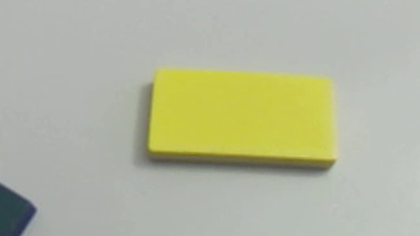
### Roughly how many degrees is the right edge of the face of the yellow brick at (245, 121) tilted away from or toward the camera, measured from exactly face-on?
Away by 5°.

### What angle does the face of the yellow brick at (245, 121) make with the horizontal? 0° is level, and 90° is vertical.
2°.

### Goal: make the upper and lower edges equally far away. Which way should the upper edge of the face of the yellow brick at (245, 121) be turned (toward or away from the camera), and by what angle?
Turn it toward the camera by 24°.

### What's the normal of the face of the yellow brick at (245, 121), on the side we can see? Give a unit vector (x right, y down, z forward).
(0.02, -0.41, -0.91)

